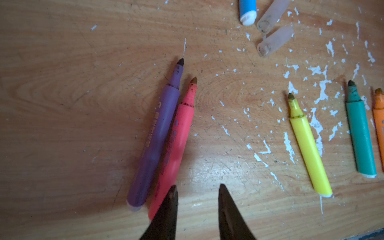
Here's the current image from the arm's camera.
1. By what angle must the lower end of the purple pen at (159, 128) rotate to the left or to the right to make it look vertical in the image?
turn it to the right by 18 degrees
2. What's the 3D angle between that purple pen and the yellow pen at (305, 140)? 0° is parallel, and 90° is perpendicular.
44 degrees
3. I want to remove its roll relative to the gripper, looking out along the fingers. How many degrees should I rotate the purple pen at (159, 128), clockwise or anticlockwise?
turn it anticlockwise by 21 degrees
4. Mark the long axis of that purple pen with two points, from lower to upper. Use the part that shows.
(132, 210) and (182, 58)
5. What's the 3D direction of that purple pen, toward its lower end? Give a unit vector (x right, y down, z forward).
x=-0.32, y=0.95, z=-0.04
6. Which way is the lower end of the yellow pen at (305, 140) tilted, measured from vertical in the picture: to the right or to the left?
to the right
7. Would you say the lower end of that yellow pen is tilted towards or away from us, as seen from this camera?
away from us
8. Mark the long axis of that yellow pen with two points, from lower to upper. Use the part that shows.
(325, 197) and (290, 92)
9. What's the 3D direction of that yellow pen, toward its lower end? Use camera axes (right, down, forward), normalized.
x=0.41, y=0.90, z=0.13
